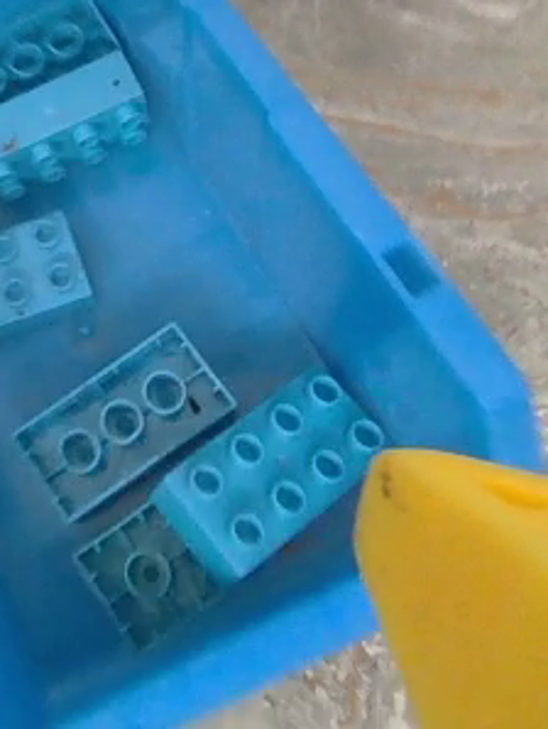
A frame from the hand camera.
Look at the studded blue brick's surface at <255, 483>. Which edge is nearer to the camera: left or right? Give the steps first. Normal (right, down, forward): [0.34, -0.37, -0.86]
Result: left
